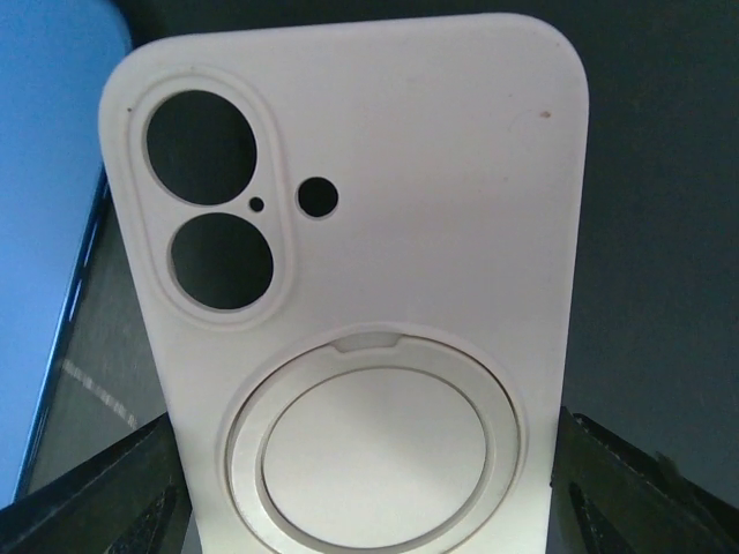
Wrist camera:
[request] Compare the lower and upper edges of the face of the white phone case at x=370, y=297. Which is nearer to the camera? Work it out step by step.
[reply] Normal (right, down, forward): x=0.08, y=0.28, z=-0.96
Result: upper
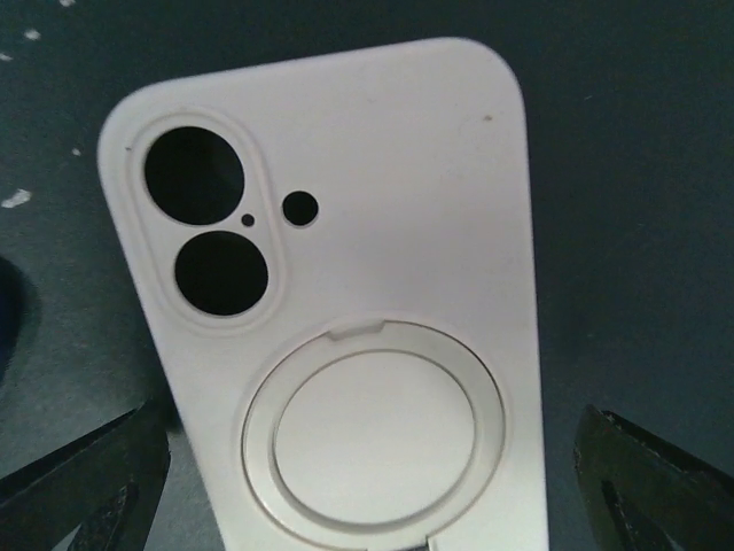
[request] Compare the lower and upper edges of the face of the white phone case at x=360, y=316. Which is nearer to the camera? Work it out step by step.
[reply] Normal (right, down, forward): x=0.20, y=0.26, z=-0.94
Result: upper
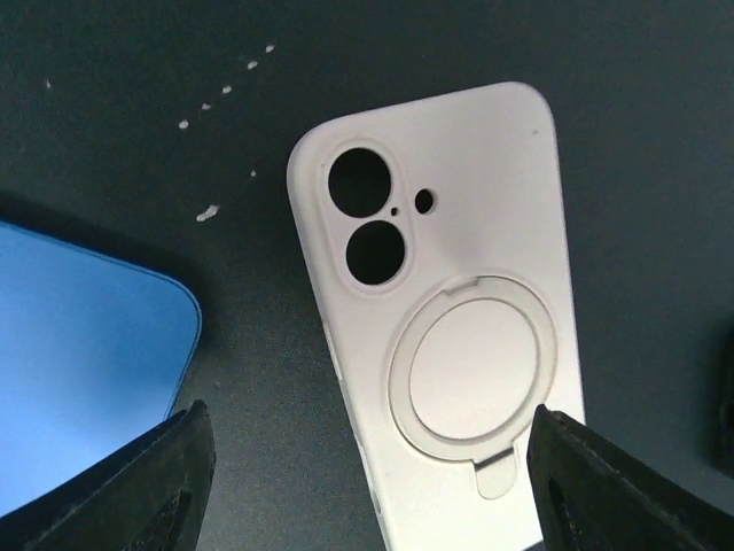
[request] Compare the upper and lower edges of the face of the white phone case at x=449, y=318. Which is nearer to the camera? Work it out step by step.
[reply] Normal (right, down, forward): x=0.41, y=0.17, z=-0.90
Result: upper
